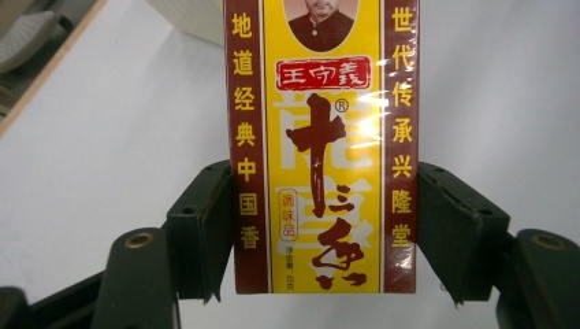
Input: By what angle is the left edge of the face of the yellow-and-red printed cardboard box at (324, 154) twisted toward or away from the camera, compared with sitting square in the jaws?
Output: Away by 3 degrees.
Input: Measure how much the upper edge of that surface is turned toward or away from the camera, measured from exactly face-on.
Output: Toward by 4 degrees.
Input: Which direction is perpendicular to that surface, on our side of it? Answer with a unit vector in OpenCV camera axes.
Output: [-0.05, 0.10, -0.99]
